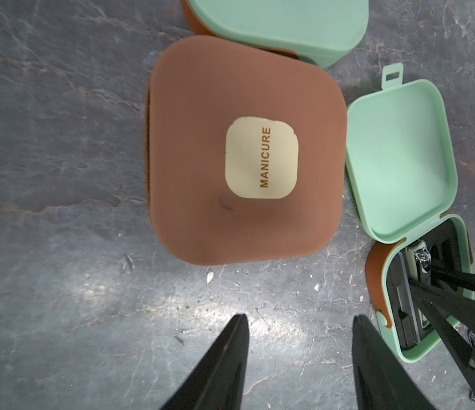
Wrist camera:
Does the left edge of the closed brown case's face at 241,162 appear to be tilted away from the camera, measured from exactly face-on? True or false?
false

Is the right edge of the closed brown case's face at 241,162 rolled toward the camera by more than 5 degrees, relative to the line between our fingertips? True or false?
false

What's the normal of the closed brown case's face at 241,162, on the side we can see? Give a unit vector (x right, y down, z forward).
[0.16, 0.11, -0.98]

